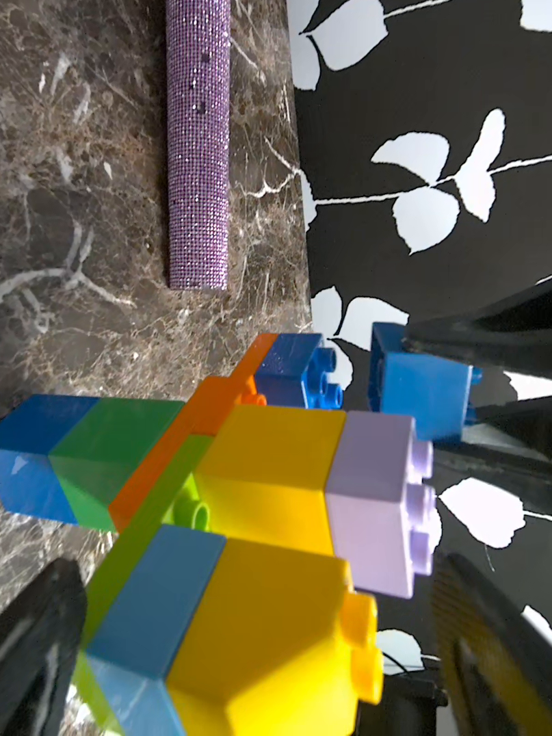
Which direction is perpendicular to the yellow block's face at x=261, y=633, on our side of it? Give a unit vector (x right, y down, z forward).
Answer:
x=-0.12, y=-0.81, z=-0.57
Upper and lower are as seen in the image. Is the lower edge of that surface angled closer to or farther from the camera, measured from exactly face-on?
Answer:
Closer to the camera
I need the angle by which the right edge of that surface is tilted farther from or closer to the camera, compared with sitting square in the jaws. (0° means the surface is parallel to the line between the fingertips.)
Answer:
9° closer to the camera
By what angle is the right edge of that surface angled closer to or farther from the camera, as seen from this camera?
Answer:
9° closer to the camera
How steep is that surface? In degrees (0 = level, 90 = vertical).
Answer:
85°
